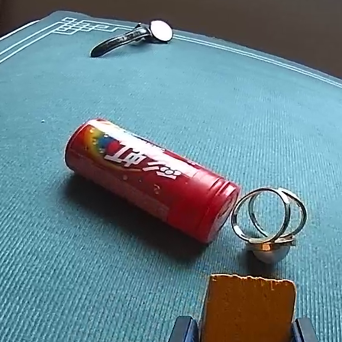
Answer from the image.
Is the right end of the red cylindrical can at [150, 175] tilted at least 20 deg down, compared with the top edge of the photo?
Yes
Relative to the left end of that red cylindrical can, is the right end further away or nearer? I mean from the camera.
Nearer
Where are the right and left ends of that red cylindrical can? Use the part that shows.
[228, 218] and [72, 133]
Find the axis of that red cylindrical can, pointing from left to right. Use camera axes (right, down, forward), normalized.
(0.83, 0.44, -0.35)
